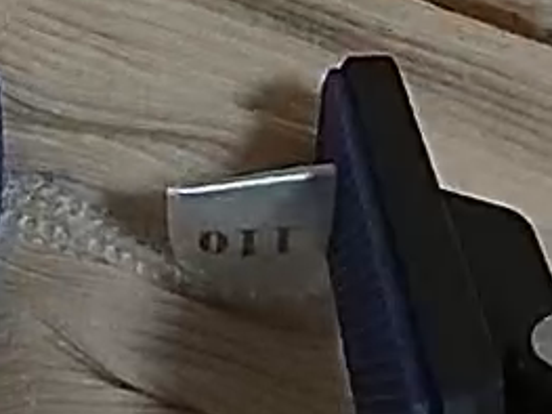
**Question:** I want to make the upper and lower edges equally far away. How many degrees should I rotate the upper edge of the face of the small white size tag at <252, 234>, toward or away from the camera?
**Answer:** Turn it 42° away from the camera

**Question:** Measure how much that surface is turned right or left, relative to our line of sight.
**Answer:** 4° left

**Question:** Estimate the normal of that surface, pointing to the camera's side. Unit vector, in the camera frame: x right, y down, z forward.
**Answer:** x=-0.04, y=0.65, z=-0.75

